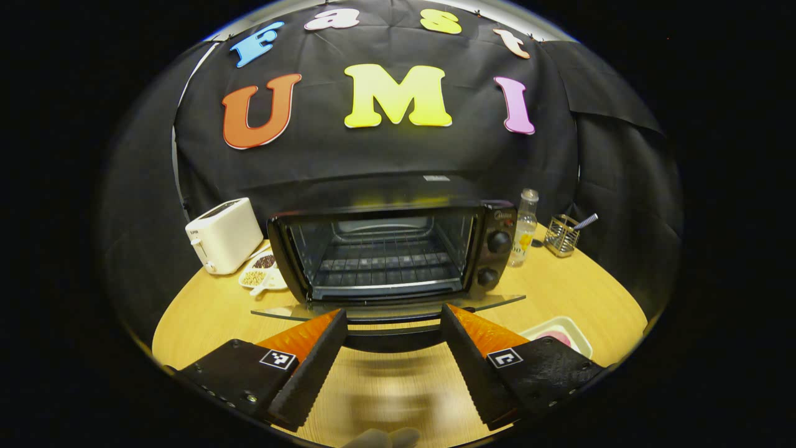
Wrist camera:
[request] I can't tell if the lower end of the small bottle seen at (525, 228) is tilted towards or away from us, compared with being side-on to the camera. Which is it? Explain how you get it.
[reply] Ends: lower (515, 267); upper (530, 189)
Axis, upper to lower (right, down, forward): x=-0.04, y=0.98, z=0.22
Result: away
